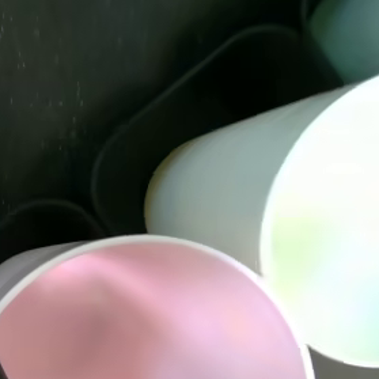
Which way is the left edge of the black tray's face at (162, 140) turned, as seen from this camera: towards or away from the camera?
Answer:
towards
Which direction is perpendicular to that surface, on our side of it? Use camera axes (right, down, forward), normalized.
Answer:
(0.53, -0.02, -0.85)
